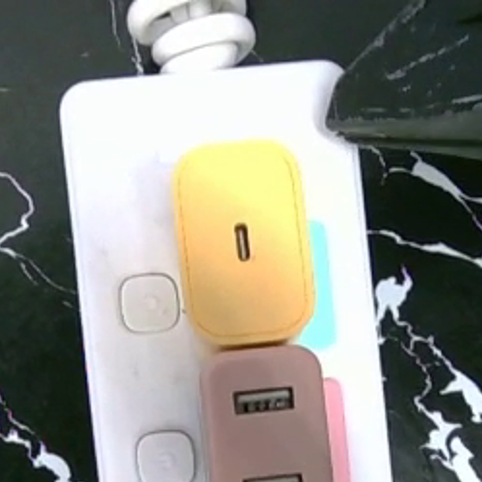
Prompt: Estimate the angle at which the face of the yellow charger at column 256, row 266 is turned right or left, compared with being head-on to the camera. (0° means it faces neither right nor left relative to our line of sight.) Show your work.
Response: Normal (right, down, forward): x=0.01, y=-0.30, z=-0.95
Result: 2 degrees right

